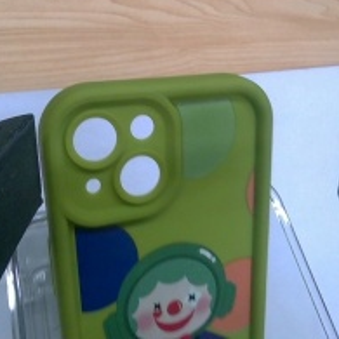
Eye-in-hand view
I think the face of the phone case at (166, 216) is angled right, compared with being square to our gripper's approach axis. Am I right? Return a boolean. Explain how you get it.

Normal (right, down, forward): x=0.34, y=0.23, z=-0.91
Fingers: x=-0.04, y=-0.40, z=0.92
Result: True

